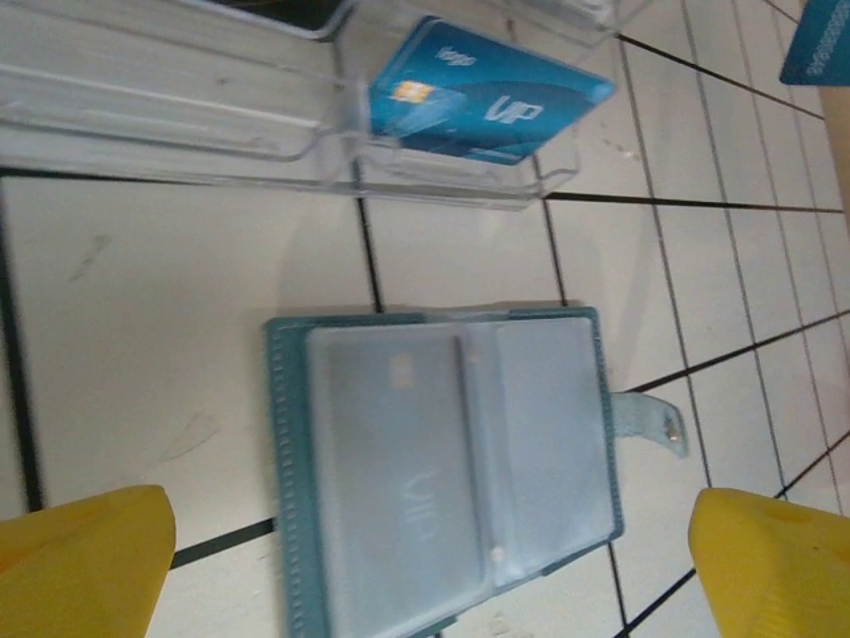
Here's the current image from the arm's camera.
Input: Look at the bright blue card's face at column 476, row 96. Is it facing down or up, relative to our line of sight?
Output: Down.
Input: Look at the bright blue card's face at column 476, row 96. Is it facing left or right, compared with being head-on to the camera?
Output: Right.
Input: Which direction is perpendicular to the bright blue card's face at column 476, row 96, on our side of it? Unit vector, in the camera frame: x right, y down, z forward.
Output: x=0.23, y=0.95, z=-0.22
